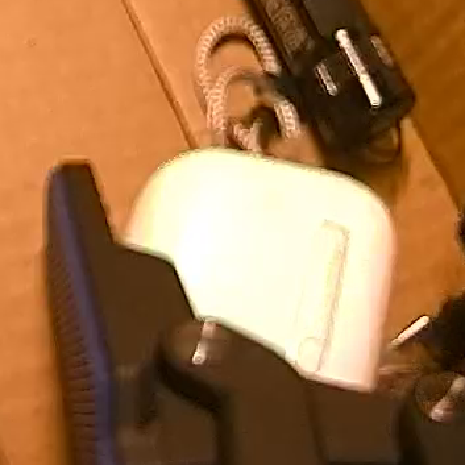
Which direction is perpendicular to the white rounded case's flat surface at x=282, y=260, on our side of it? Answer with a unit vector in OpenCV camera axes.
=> (0.18, -0.51, -0.84)
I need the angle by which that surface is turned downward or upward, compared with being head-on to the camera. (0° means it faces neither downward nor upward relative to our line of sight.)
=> upward by 30°
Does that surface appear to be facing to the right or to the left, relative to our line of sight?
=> to the right
